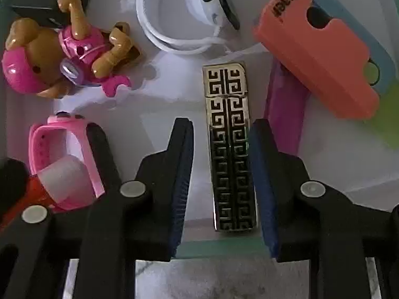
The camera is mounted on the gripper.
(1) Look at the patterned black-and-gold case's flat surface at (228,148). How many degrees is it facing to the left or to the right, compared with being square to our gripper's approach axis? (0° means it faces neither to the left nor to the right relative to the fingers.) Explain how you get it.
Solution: Normal (right, down, forward): (-0.19, 0.04, -0.98)
Fingers: (0.05, -0.55, 0.83)
Result: 10° to the left
